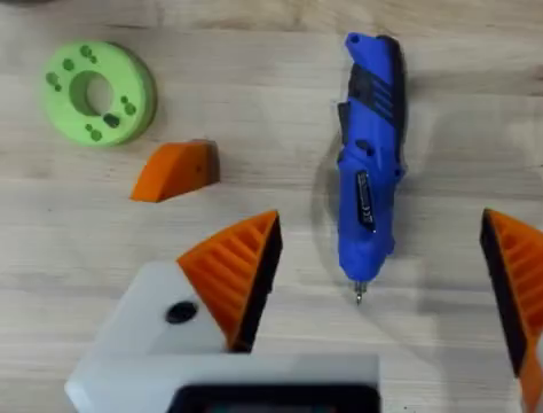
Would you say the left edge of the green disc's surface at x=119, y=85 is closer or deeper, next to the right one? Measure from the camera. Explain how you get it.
Normal (right, down, forward): (-0.25, 0.18, -0.95)
Result: deeper
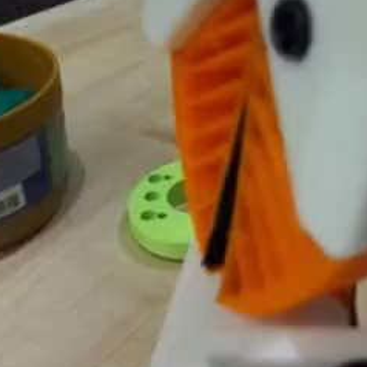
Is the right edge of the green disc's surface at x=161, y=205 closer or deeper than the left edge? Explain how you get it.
Normal (right, down, forward): (-0.10, -0.77, -0.64)
Result: closer
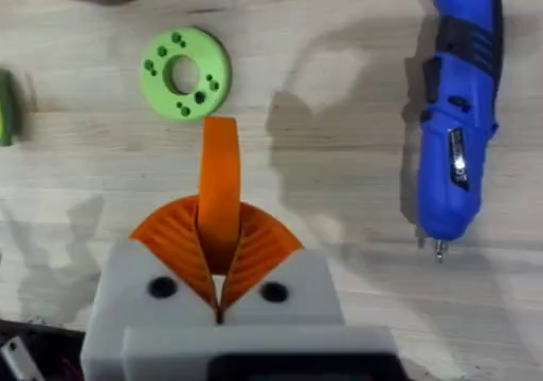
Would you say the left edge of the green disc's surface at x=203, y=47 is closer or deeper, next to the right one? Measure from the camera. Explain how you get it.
Normal (right, down, forward): (-0.12, 0.26, -0.96)
Result: deeper
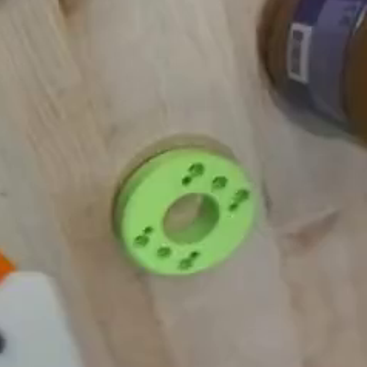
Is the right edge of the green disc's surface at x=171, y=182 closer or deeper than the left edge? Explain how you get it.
Normal (right, down, forward): (0.46, 0.34, -0.82)
Result: deeper
